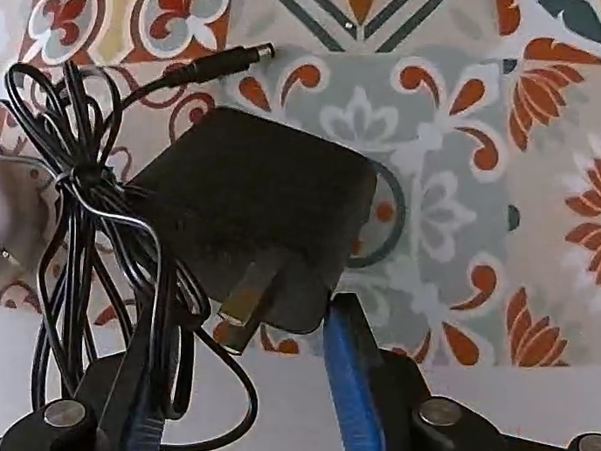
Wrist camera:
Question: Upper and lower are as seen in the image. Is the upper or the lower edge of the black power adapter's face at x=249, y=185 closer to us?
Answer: Lower.

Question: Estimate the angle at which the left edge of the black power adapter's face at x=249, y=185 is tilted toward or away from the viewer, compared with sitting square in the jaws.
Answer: Away by 2°.

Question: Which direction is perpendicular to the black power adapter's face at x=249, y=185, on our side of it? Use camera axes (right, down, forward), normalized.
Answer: [0.03, -0.71, -0.71]

